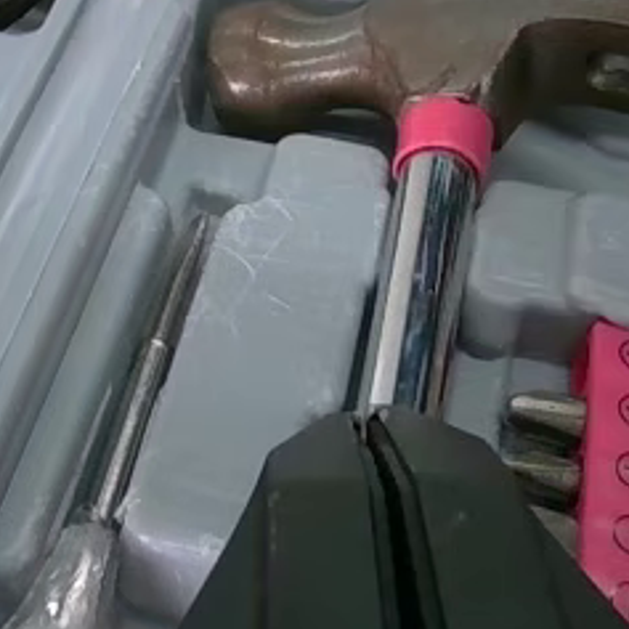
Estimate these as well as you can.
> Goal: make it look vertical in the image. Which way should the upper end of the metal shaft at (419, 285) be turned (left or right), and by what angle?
turn it left by 10°
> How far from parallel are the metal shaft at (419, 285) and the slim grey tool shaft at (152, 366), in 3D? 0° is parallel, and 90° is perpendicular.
5°
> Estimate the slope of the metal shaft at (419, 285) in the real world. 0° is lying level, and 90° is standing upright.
0°
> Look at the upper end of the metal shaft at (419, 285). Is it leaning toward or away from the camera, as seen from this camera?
away from the camera
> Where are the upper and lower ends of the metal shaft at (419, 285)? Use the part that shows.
(443, 152) and (396, 415)
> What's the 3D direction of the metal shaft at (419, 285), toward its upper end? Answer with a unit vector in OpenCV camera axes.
[0.19, -0.82, 0.53]
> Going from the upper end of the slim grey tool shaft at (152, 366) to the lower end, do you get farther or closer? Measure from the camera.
closer
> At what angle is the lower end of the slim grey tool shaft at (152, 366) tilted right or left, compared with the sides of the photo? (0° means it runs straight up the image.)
left by 20°
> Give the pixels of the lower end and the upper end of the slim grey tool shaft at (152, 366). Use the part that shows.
(96, 519) and (206, 215)
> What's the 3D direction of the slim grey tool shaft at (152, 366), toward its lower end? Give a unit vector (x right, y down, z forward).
[-0.20, 0.77, -0.61]
